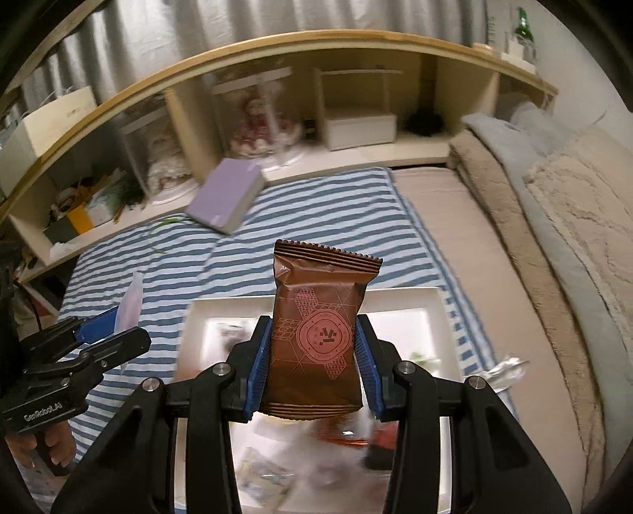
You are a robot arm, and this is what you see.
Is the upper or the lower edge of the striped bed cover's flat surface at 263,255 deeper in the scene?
the upper edge
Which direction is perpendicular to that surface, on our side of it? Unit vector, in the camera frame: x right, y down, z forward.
(-0.05, -0.57, -0.82)
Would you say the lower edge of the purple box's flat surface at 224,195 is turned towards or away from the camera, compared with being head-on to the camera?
towards the camera
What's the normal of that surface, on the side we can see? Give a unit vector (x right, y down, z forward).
(-0.06, -0.35, -0.93)
